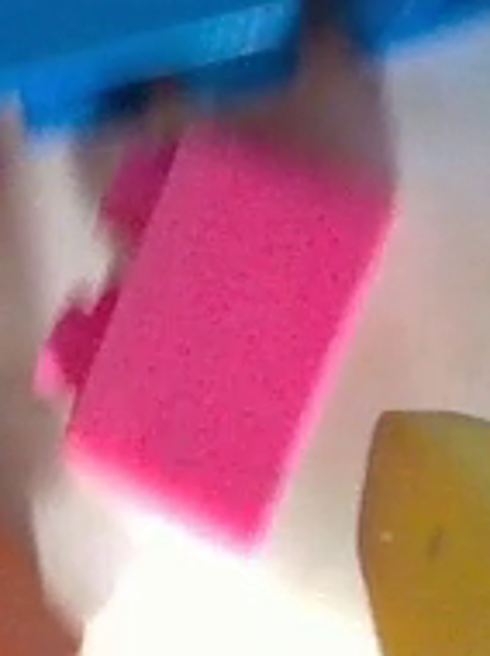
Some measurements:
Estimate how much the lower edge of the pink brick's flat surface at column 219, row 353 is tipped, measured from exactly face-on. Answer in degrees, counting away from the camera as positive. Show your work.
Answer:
Normal (right, down, forward): [-0.08, 0.10, -0.99]
Result: 7
